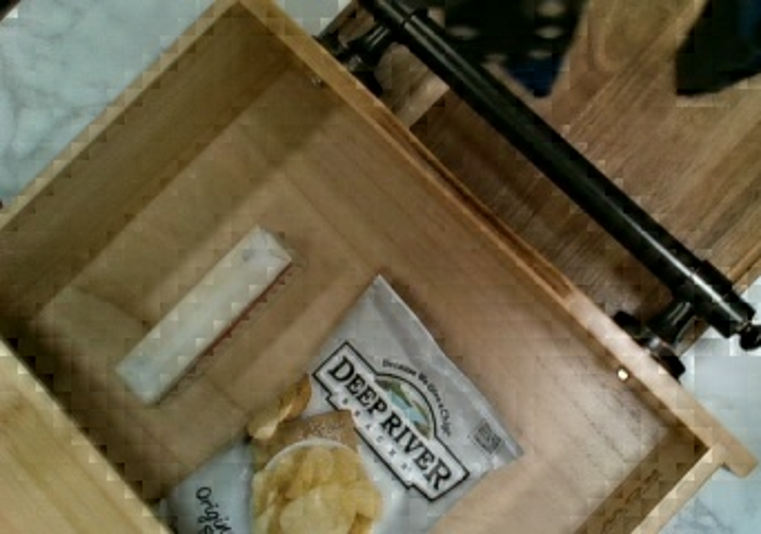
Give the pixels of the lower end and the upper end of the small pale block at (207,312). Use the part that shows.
(129,390) and (278,241)
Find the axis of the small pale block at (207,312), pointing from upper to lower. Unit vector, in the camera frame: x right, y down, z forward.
(-0.69, 0.72, 0.05)
